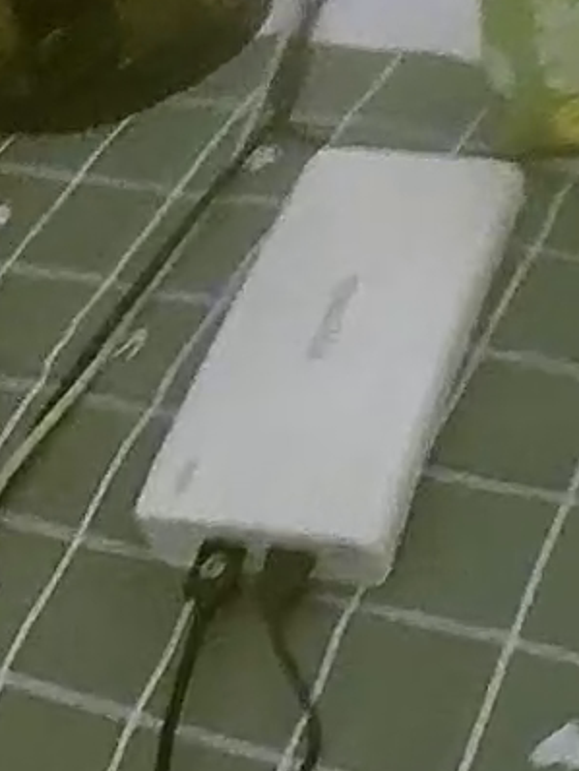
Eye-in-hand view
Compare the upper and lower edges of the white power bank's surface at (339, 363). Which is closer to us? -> the lower edge
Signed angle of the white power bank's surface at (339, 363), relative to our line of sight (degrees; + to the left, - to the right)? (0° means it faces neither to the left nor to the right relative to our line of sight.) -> 12
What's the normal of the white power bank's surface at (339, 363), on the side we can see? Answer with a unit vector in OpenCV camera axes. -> [-0.19, -0.67, -0.72]
